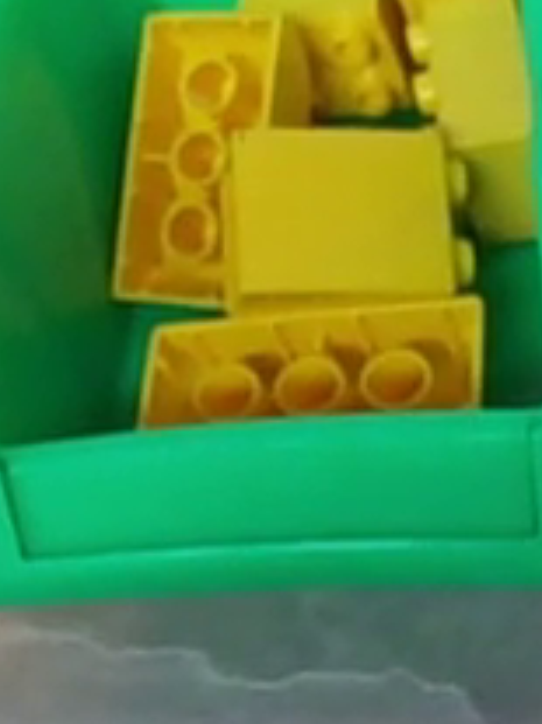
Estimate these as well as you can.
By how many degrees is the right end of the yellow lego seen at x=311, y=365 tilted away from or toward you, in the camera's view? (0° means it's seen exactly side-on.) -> 16° toward
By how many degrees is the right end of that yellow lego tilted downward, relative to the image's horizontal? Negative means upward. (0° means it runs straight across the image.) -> -5
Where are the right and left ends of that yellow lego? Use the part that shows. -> x=487, y=353 and x=135, y=382
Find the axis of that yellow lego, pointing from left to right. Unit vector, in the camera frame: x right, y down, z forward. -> (0.95, -0.10, -0.29)
